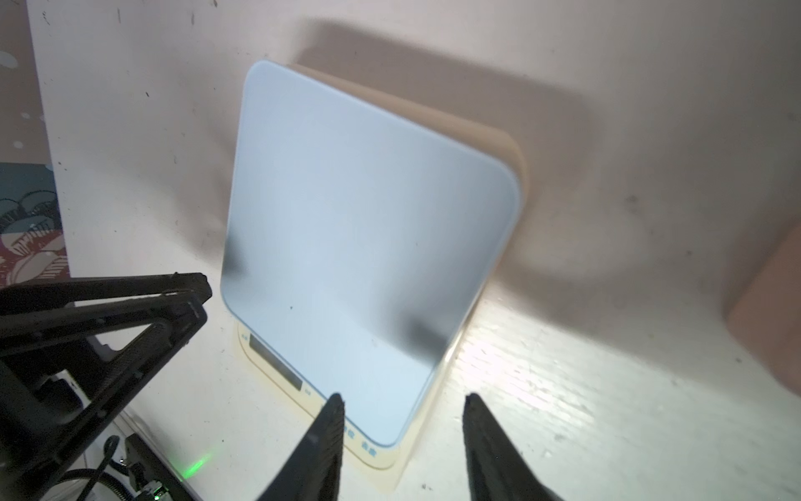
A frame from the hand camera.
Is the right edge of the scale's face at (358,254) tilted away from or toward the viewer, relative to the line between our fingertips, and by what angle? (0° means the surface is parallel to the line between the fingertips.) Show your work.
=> Normal (right, down, forward): [-0.44, 0.19, -0.88]
Line between the fingertips: [1.00, 0.01, -0.01]
Result: Toward by 25 degrees.
